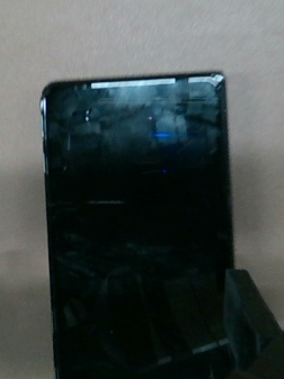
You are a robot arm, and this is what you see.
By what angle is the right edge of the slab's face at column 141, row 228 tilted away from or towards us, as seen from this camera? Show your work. Normal (right, down, forward): (-0.03, 0.18, -0.98)
Result: Towards us by 2°
